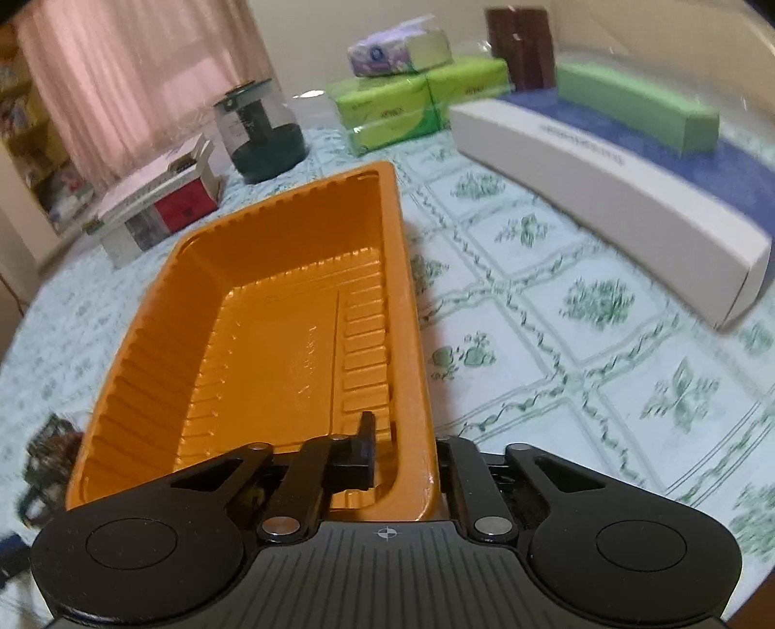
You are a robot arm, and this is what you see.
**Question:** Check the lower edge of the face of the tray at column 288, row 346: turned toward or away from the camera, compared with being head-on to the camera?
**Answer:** Toward.

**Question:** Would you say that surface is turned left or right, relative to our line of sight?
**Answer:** Left.

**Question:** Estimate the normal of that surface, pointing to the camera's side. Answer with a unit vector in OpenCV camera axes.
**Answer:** (-0.28, -0.66, -0.70)

